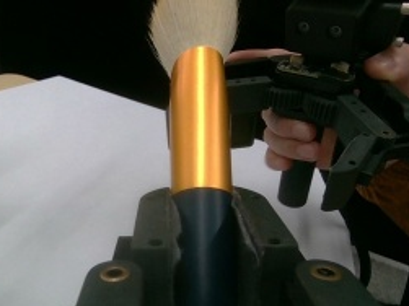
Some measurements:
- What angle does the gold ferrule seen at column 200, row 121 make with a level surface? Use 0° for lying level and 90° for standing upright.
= 41 degrees
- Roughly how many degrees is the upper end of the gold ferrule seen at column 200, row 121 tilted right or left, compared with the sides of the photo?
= 0 degrees
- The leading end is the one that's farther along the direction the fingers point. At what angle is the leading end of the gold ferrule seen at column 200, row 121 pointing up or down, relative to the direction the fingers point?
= 56 degrees up
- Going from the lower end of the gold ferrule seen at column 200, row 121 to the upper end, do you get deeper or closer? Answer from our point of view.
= deeper
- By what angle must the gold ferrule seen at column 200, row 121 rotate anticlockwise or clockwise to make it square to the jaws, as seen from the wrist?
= turn it 1 degree anticlockwise
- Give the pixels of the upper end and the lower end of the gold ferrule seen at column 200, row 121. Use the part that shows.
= column 199, row 46 and column 200, row 192
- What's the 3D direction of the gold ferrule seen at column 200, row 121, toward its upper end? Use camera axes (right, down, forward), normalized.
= (-0.02, -0.92, 0.40)
